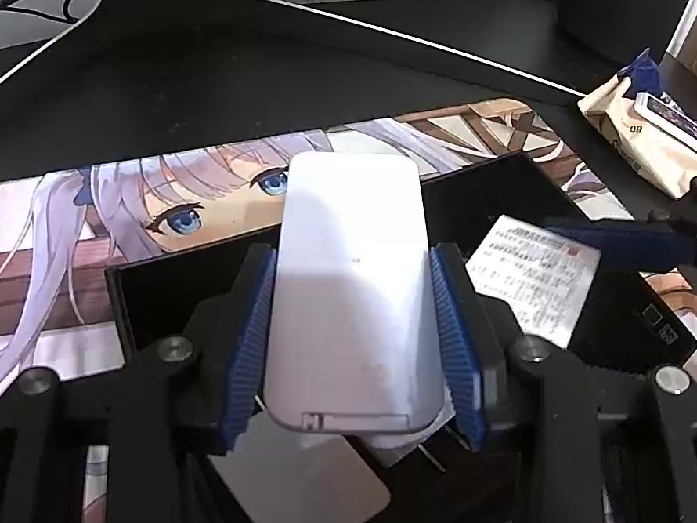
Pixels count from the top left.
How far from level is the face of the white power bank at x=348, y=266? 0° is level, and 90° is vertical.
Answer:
6 deg.
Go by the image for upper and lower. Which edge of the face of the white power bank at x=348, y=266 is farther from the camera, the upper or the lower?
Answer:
The upper edge.
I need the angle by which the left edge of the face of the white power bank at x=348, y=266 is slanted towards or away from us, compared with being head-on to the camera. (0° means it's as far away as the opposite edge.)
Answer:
Towards us by 1 deg.
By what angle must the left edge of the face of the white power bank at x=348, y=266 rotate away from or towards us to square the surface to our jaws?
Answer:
Turn it away from us by 1 deg.
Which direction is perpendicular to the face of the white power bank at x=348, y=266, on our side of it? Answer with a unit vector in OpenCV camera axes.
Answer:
[0.02, -0.56, -0.83]
